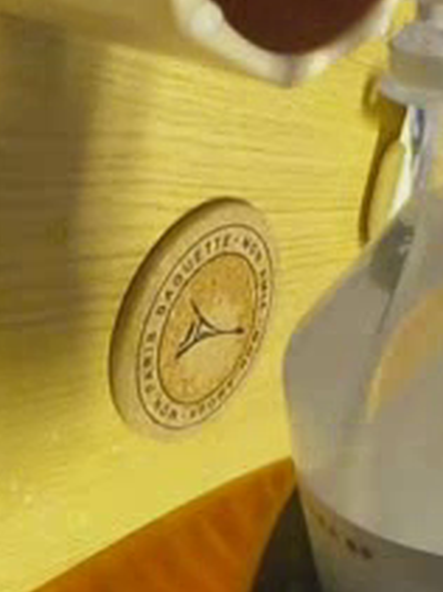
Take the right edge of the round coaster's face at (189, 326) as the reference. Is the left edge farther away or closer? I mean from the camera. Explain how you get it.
Normal (right, down, forward): (0.81, 0.25, -0.54)
Result: Closer
